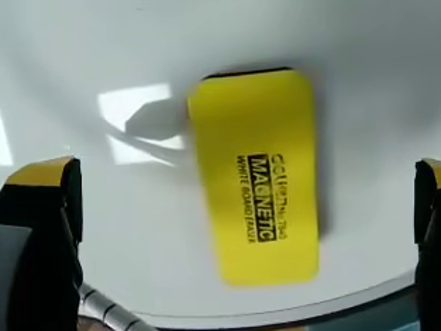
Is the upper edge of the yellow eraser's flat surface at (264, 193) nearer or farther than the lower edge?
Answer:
Nearer
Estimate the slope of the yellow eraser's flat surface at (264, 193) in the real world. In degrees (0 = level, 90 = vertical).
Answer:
1°
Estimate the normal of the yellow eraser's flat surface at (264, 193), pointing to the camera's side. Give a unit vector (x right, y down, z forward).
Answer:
[-0.11, 0.37, -0.92]
